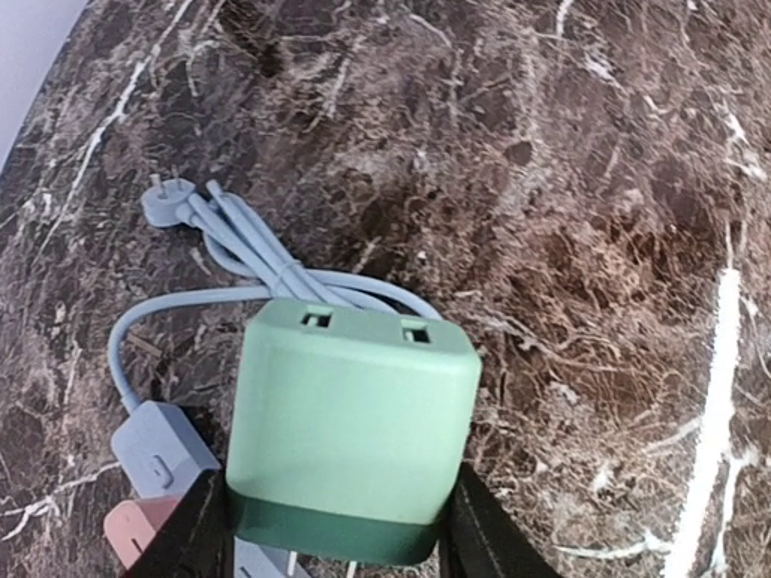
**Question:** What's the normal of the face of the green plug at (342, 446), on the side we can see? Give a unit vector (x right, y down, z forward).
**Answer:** (0.01, 0.15, -0.99)

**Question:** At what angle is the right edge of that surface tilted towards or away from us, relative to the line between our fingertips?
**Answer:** towards us by 5°

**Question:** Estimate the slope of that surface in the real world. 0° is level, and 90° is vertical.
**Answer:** 27°

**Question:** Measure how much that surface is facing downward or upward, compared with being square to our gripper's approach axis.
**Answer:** upward by 23°

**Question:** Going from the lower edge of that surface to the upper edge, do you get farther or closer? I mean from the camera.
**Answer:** closer

